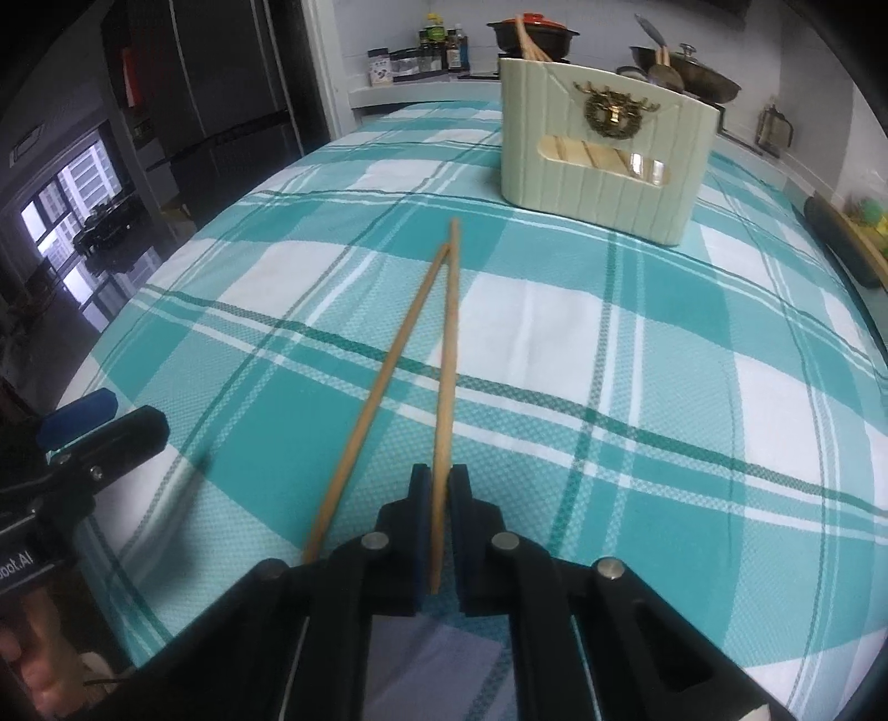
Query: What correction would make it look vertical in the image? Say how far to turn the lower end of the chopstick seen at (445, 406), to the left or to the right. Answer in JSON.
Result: {"turn": "right", "degrees": 4}
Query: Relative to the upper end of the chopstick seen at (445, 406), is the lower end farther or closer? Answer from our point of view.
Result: Closer
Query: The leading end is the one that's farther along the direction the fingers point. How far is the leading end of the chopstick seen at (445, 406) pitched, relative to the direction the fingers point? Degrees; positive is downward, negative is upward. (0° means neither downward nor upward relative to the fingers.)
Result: -41
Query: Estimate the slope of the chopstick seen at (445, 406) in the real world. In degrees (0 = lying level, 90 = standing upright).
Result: 1 deg
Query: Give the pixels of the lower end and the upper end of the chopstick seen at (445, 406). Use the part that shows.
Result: (432, 593) and (456, 218)
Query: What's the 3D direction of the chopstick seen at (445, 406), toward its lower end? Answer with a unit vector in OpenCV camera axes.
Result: (-0.06, 0.78, -0.62)
